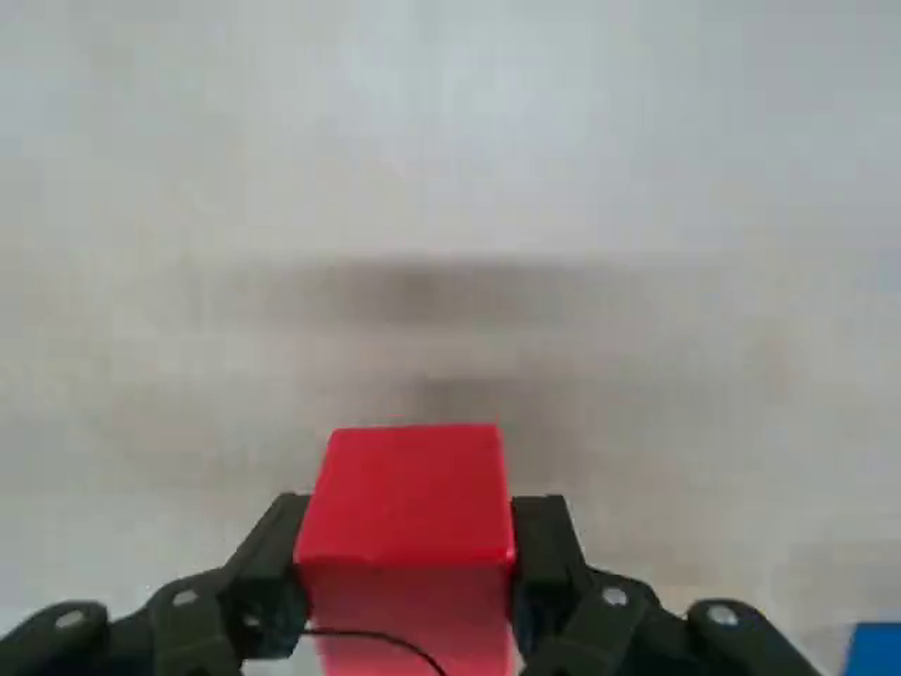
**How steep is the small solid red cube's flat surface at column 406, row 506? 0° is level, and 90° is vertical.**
83°

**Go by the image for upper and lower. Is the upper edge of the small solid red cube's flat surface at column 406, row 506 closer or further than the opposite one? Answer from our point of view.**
further

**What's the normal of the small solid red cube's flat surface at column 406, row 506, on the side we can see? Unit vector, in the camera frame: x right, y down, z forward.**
[-0.03, -0.91, -0.41]

